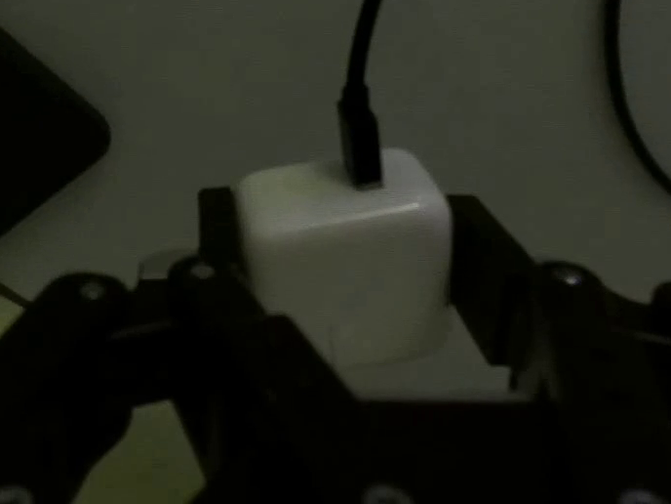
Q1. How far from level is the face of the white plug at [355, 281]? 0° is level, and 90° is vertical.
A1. 20°.

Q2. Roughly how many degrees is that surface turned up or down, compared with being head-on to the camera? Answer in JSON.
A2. {"direction": "down", "degrees": 34}

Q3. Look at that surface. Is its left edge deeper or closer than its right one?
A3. Closer.

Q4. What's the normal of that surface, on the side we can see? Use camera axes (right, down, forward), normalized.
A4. x=0.25, y=0.51, z=-0.82

